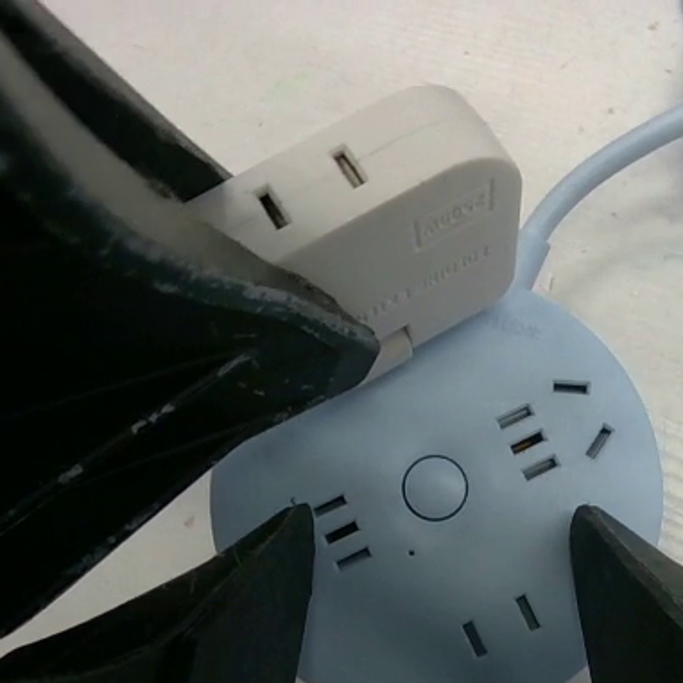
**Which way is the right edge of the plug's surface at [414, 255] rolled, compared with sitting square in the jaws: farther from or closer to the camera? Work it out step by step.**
Normal (right, down, forward): [0.46, 0.74, -0.49]
Line between the fingertips: [0.99, -0.01, -0.15]
Result: farther

